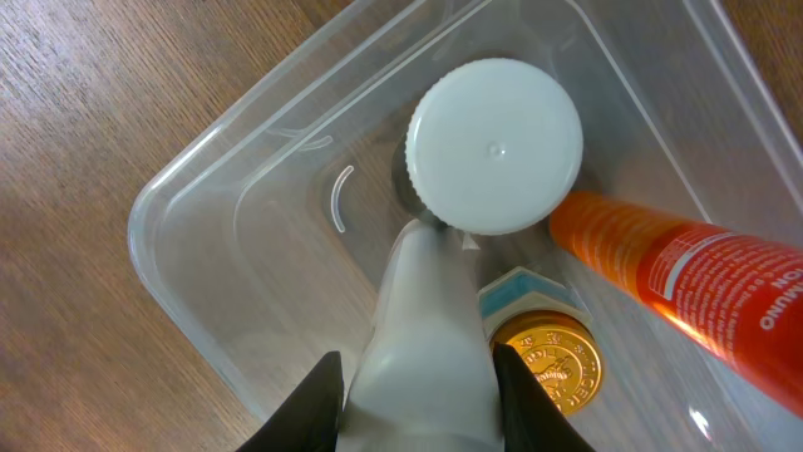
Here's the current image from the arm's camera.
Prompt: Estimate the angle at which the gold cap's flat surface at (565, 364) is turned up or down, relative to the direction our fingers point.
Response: 10 degrees up

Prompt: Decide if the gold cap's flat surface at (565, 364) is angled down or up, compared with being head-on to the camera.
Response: Down

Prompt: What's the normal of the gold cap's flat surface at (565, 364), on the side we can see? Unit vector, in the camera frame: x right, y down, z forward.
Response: (-0.05, 0.26, -0.97)

